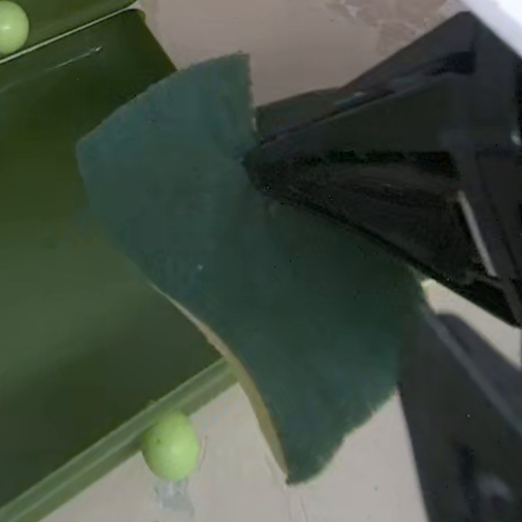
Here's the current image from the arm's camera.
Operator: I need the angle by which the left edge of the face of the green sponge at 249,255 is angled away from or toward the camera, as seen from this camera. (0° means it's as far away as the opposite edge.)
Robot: 15 deg toward
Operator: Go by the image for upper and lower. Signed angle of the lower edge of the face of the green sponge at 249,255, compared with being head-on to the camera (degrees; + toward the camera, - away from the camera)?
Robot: 9
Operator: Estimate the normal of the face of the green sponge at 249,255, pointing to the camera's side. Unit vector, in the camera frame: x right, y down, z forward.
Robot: [0.26, -0.14, -0.95]
